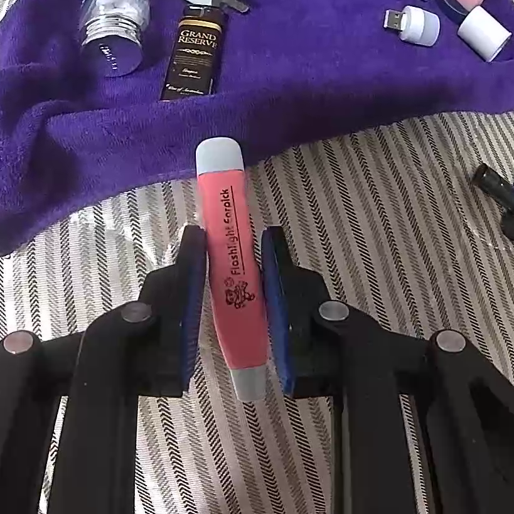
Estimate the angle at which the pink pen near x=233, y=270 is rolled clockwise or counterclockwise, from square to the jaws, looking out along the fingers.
Counterclockwise by 11 degrees

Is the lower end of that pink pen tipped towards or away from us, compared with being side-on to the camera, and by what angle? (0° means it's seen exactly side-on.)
Towards us by 4 degrees

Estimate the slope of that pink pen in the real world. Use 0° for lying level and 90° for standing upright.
7 degrees

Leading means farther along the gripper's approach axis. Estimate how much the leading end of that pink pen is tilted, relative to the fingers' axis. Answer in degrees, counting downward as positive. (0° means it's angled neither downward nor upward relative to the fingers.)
-51

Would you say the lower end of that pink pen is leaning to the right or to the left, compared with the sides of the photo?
To the right

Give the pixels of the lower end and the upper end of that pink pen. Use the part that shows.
x=255, y=401 and x=213, y=138

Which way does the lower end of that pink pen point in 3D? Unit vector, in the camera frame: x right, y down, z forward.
[0.17, 0.98, -0.09]

